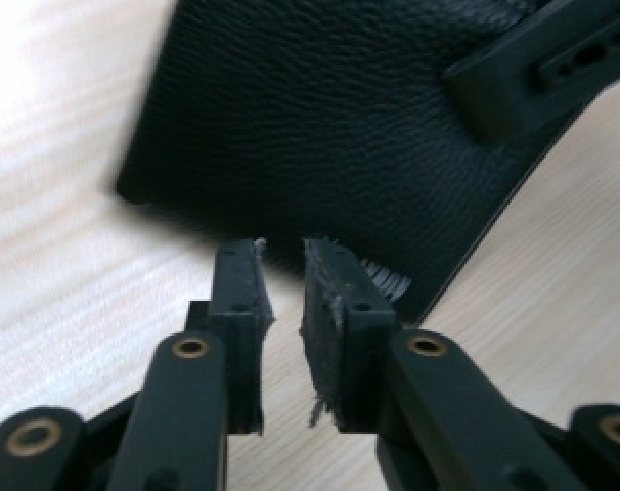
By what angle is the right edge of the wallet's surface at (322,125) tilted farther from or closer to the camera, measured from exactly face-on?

0°.

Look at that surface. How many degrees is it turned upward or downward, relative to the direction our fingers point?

5° down.

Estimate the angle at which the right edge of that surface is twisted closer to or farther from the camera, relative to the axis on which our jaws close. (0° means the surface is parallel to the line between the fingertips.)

10° closer.

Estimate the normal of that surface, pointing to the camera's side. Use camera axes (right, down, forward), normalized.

(-0.03, 0.38, -0.92)

